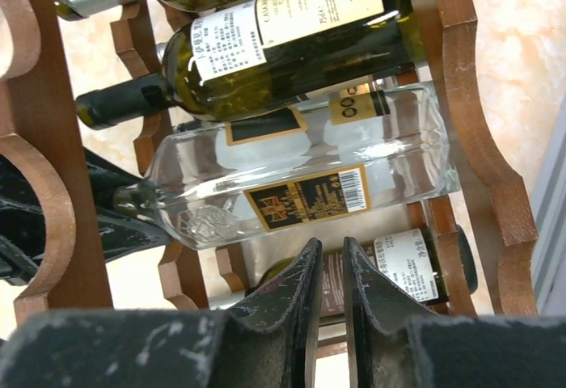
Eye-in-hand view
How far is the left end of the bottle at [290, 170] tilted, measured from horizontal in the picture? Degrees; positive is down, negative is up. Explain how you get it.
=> Ends: left [116, 212]; right [446, 132]
Result: 14
